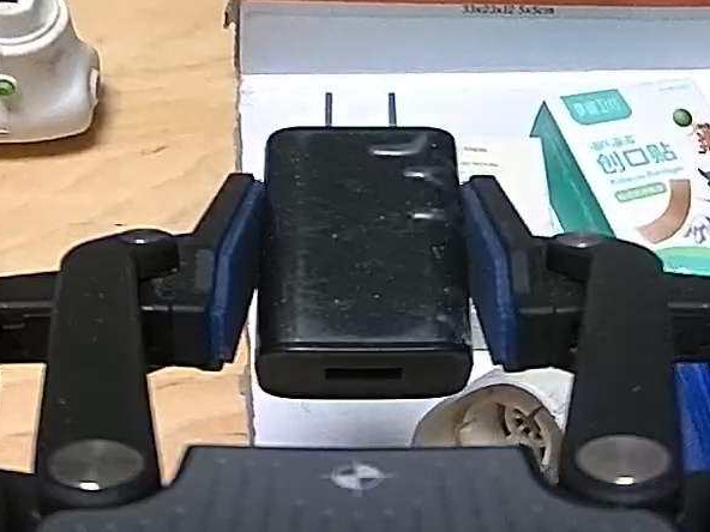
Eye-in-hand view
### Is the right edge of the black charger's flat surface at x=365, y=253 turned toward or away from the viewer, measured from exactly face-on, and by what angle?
away by 1 deg

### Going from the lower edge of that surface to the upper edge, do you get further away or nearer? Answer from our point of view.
further away

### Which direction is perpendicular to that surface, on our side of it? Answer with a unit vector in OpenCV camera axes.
x=0.01, y=-0.53, z=-0.85

